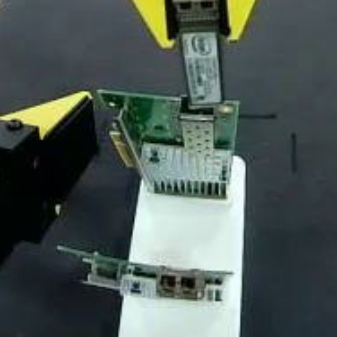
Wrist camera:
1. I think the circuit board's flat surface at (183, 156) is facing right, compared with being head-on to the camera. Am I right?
No
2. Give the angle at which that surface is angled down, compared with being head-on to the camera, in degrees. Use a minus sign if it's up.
66
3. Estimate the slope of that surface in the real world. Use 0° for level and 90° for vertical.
88°
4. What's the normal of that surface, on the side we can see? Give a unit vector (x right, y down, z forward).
x=-0.14, y=0.92, z=-0.37
